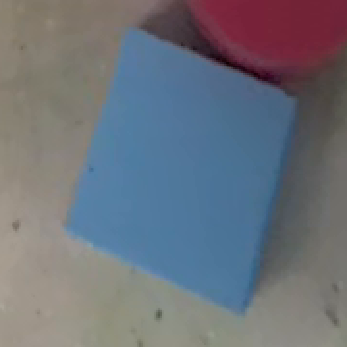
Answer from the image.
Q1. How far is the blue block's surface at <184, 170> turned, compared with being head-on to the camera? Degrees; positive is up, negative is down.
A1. 3

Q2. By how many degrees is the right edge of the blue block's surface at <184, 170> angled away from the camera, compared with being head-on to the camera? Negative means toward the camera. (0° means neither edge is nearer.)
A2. 0

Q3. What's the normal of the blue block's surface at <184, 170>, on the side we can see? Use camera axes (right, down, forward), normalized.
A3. (-0.01, -0.05, -1.00)

